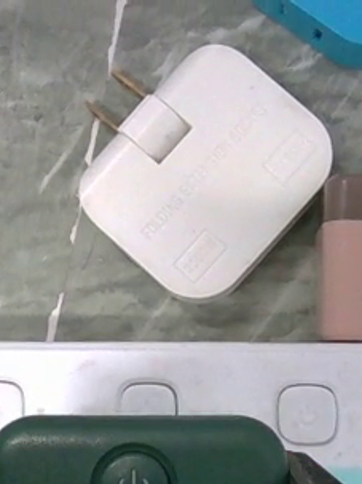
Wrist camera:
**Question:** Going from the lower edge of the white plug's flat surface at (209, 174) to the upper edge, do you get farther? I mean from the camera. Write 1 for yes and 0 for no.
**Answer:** 1

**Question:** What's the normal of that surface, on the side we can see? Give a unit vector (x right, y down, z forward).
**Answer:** [-0.08, -0.20, -0.98]

